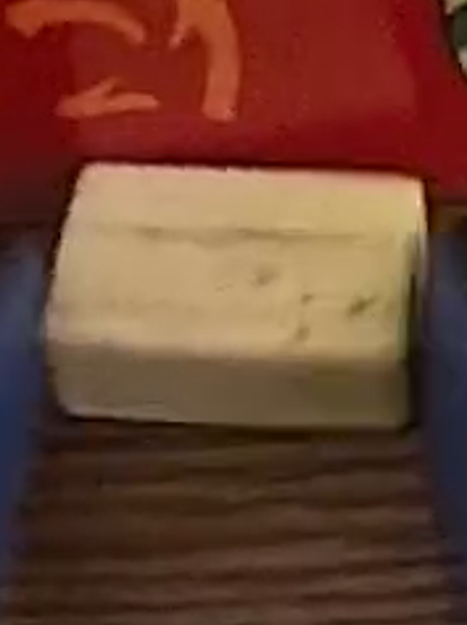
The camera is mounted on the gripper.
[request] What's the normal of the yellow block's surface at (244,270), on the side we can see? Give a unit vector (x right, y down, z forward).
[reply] [-0.05, -0.84, -0.54]
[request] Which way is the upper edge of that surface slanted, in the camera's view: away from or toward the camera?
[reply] Away
